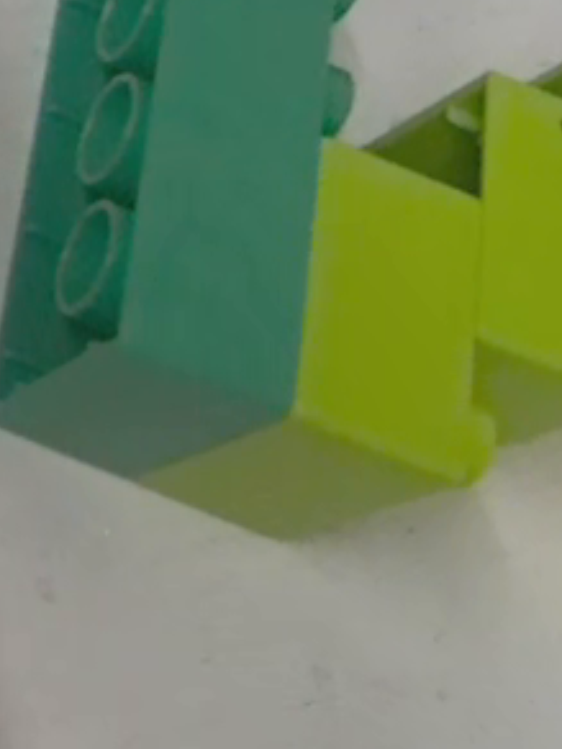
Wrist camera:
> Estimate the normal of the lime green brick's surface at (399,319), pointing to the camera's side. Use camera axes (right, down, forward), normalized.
x=0.62, y=-0.20, z=-0.76
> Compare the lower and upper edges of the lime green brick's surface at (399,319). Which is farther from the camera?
upper
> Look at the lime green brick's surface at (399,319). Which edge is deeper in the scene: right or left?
right
